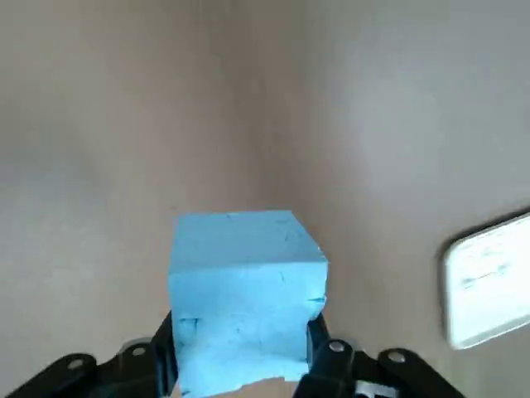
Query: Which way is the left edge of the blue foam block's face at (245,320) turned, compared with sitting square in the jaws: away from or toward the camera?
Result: Toward.
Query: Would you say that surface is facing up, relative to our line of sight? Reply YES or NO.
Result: NO
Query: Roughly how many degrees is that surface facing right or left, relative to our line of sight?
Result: Right by 7°.
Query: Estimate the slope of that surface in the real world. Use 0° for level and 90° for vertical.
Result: 7°.
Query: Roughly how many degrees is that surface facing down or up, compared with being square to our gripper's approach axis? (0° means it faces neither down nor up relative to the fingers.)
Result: Down by 7°.
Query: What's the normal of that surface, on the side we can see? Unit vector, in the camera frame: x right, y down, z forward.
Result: (0.16, 0.23, -0.96)
